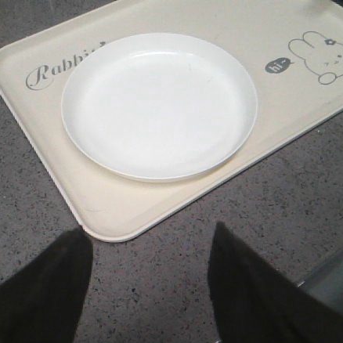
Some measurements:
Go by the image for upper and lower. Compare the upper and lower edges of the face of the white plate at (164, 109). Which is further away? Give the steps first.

Normal (right, down, forward): (0.01, -0.53, -0.85)
Result: the upper edge

